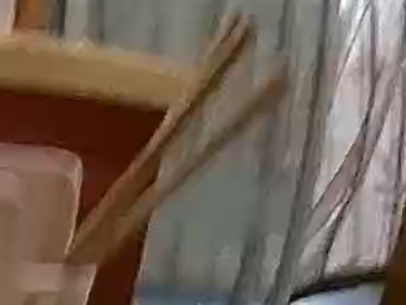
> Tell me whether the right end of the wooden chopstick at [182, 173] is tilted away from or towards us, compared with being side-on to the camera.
Towards us
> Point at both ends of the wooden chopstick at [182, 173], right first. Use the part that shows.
[289, 76] and [71, 268]
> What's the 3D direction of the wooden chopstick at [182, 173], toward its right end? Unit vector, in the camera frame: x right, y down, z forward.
x=0.76, y=-0.64, z=-0.10
